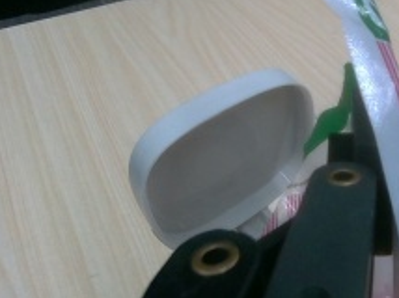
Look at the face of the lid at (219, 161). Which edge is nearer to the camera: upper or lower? the upper edge
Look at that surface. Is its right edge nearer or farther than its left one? farther
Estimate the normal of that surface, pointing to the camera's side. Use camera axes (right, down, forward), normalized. [0.54, 0.66, -0.52]
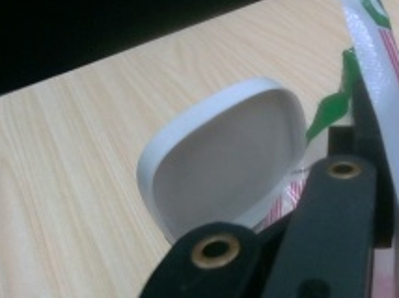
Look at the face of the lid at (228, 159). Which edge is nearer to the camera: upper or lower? the upper edge
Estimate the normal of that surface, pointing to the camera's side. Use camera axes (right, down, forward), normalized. [0.56, 0.56, -0.61]
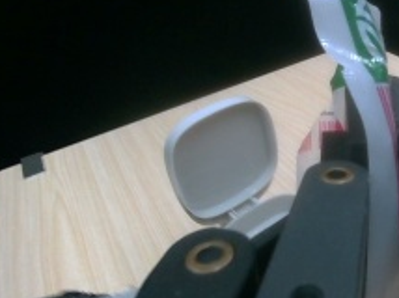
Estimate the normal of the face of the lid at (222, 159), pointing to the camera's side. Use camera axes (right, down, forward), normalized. [0.49, 0.45, -0.74]
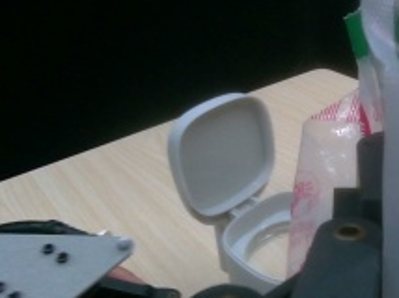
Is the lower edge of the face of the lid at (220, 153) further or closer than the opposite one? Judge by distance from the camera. further
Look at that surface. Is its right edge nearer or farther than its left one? farther
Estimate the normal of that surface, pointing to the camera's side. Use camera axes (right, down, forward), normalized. [0.61, 0.33, -0.71]
